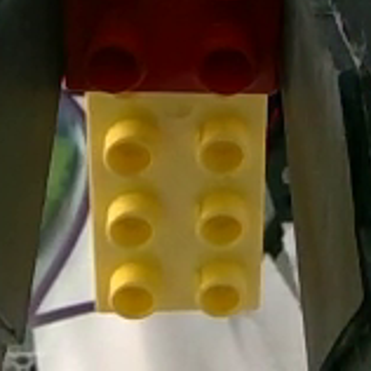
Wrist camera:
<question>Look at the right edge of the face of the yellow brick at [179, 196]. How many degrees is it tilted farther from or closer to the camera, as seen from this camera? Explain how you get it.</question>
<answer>Normal (right, down, forward): (0.06, 0.66, -0.75)
Result: 4° farther</answer>
